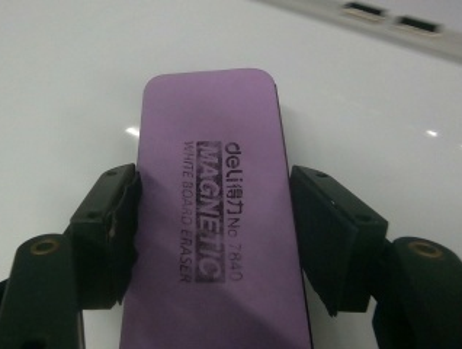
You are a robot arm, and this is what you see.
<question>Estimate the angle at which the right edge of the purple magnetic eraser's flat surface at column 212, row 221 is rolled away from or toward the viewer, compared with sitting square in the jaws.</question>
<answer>7 degrees toward.</answer>
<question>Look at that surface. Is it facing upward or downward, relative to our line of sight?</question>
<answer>Up.</answer>
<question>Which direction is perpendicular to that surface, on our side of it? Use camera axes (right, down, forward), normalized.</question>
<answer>[0.02, -0.39, -0.92]</answer>
